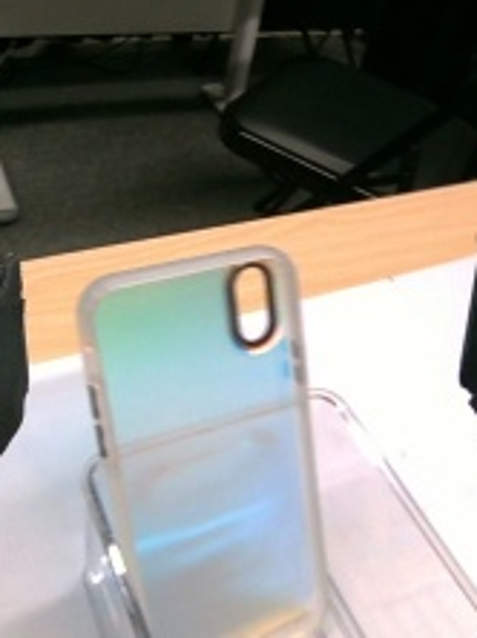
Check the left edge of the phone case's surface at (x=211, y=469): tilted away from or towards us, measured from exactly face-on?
towards
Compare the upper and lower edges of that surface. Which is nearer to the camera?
upper
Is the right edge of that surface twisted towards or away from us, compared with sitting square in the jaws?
away
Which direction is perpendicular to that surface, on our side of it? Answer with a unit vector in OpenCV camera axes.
(0.46, 0.20, -0.87)
